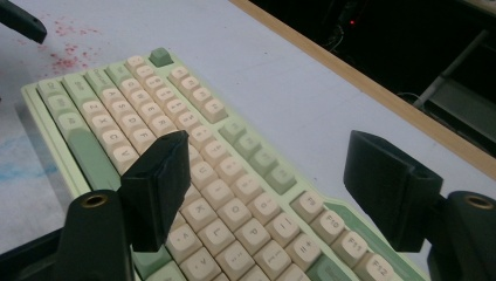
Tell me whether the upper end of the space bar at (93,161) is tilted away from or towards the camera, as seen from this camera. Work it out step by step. Ends: upper (75,129); lower (111,192)
Axis, lower to upper (right, down, forward): [-0.65, -0.64, 0.41]
Result: Away from the camera
